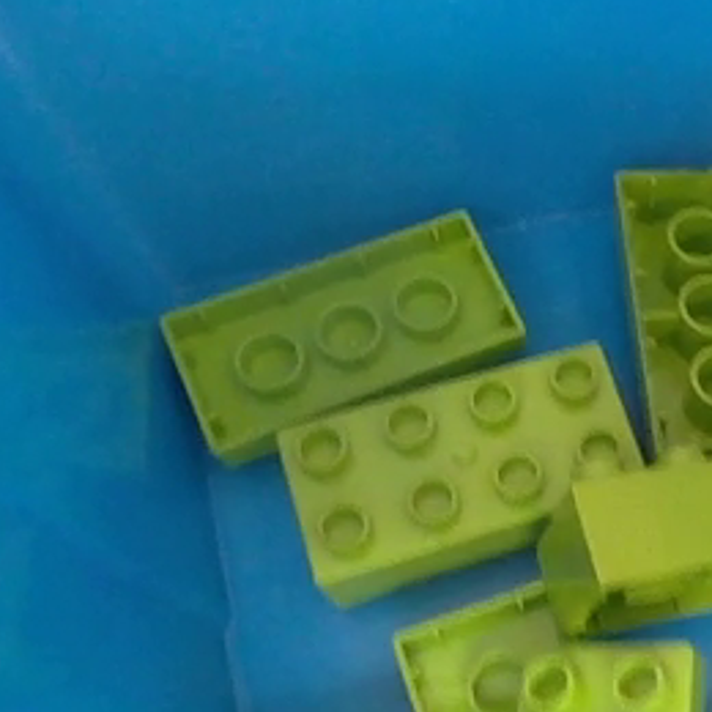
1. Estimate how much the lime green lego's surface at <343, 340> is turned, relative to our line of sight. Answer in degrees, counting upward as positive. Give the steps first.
Normal (right, down, forward): [-0.18, -0.34, -0.92]
Result: 21
